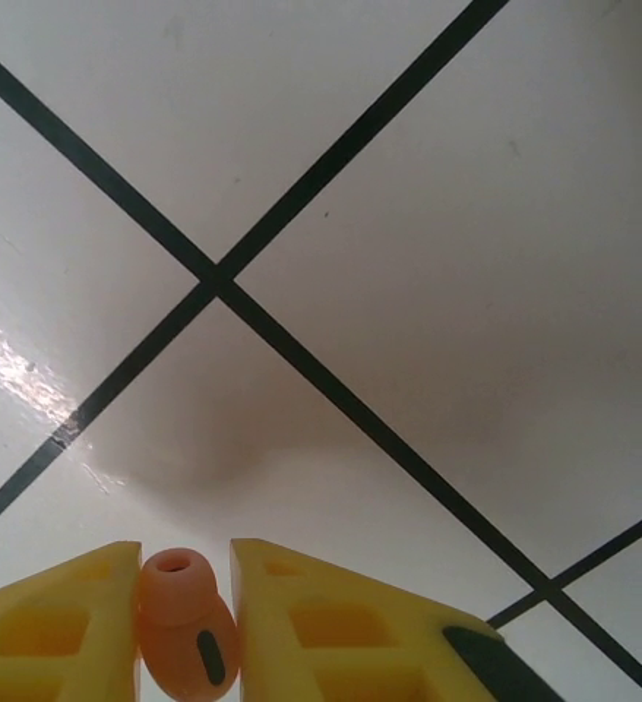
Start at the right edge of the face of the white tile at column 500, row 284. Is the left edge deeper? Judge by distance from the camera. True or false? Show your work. Normal (right, down, forward): [0.20, 0.36, -0.91]
Result: False.
